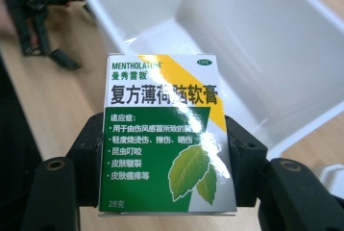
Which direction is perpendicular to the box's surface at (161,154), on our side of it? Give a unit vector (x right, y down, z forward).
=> (0.12, -0.33, -0.93)
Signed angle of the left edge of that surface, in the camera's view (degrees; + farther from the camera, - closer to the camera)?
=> -5
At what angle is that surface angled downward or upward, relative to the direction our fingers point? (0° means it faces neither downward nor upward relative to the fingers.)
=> Up by 38°
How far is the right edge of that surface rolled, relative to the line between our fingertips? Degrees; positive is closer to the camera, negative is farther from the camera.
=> 2
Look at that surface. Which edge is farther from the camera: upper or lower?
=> Upper
